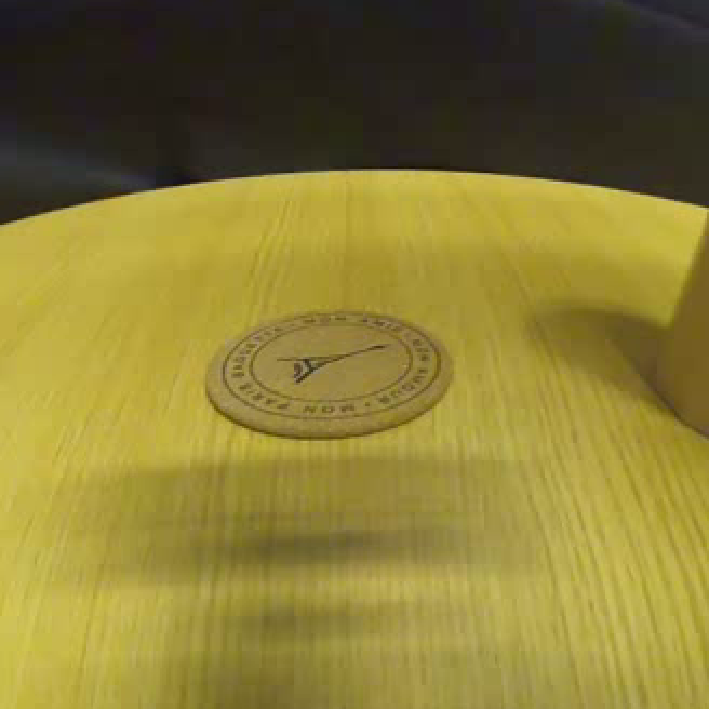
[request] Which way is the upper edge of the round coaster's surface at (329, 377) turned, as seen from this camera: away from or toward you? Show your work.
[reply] Normal (right, down, forward): (0.00, -0.84, -0.55)
Result: Away
